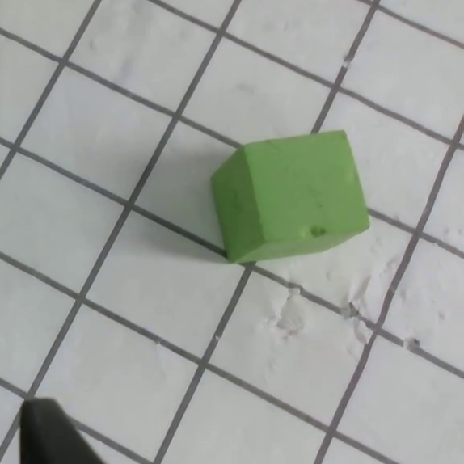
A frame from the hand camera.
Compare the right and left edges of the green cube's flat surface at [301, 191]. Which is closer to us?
left
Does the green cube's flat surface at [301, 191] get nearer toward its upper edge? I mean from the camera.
no
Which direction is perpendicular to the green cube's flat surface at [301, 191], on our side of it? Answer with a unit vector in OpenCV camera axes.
x=0.31, y=-0.27, z=-0.91
